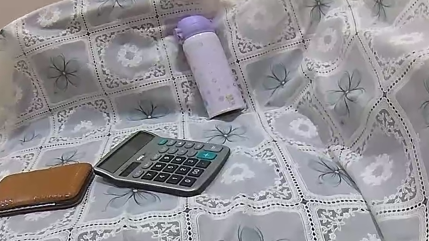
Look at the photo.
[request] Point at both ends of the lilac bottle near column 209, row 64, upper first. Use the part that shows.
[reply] column 191, row 15 and column 226, row 115
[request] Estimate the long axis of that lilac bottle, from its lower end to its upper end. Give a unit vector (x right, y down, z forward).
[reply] (-0.29, -0.95, 0.13)
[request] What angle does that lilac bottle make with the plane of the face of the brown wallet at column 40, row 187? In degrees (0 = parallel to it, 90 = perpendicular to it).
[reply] 54 degrees.
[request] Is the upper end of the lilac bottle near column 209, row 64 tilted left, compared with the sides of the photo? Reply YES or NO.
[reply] YES
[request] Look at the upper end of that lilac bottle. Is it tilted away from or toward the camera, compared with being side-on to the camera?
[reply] Away from the camera.
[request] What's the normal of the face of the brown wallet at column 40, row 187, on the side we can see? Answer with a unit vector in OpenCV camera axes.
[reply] (-0.03, -0.90, -0.43)
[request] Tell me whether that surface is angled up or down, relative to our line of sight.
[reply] Up.
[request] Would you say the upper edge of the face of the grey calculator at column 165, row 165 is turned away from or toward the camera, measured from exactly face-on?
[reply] Away from the camera.
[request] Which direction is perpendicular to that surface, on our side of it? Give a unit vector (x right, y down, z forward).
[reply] (-0.02, -0.92, -0.39)
